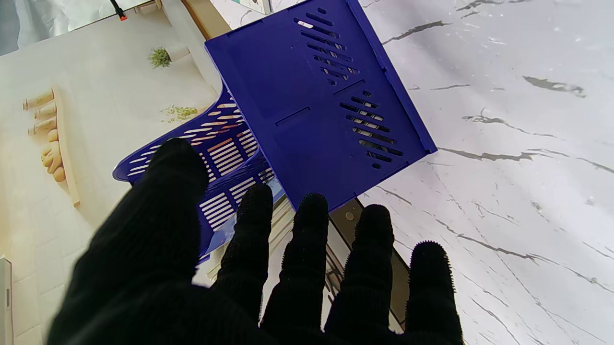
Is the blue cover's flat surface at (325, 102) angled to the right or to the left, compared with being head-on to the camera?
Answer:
Right.
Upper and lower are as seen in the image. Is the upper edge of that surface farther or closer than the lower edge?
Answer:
Farther.
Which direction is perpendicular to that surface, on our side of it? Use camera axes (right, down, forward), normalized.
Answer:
[0.18, -0.11, -0.98]
